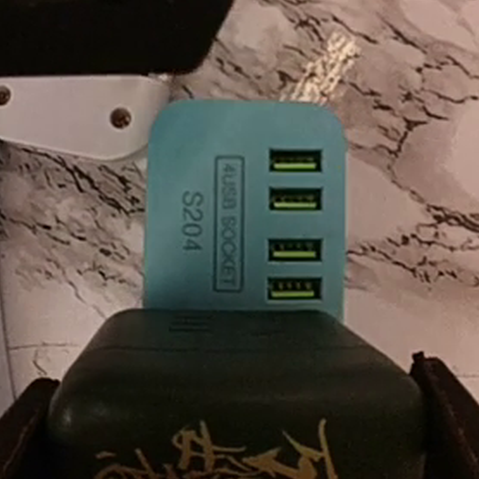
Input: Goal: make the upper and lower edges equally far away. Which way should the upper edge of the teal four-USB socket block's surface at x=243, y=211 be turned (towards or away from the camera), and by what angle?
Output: turn it towards the camera by 3 degrees
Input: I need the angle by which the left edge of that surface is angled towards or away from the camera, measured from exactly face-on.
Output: towards by 2 degrees
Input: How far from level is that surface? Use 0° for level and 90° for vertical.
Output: 0 degrees
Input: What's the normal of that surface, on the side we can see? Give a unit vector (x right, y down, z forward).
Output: [0.03, 0.00, -1.00]
